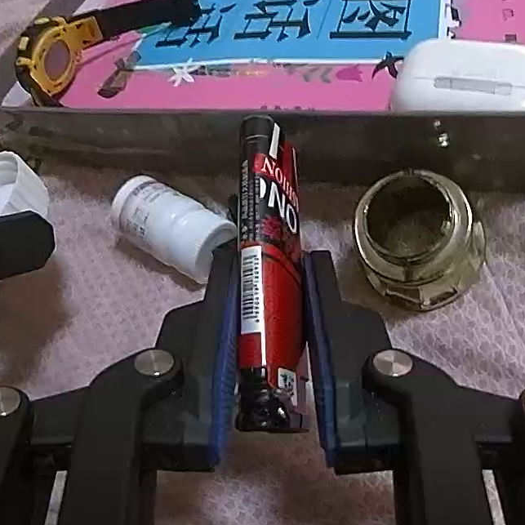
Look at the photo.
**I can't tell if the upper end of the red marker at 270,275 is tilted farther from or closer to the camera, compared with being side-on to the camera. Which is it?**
farther

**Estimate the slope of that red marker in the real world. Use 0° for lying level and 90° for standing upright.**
4 deg

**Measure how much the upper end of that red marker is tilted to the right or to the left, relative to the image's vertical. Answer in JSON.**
{"direction": "none", "degrees": 0}

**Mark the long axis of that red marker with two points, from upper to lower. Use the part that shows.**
269,117 and 270,432

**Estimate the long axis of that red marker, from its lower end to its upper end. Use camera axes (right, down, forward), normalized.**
x=0.00, y=-0.93, z=0.36

